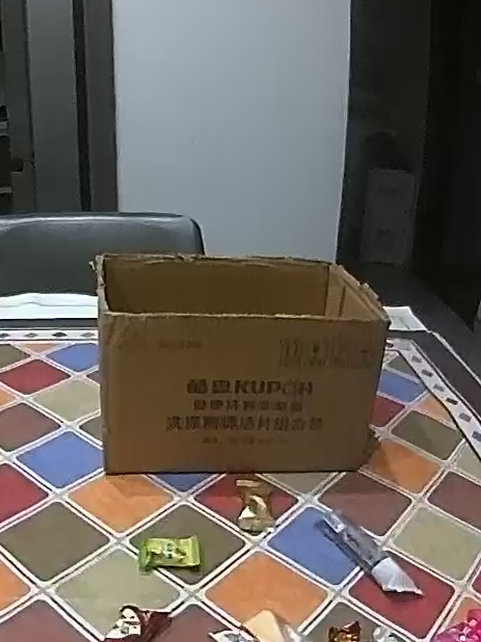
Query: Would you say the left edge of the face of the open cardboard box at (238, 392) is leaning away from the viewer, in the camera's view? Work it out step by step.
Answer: Normal (right, down, forward): x=0.17, y=0.41, z=-0.89
Result: No.
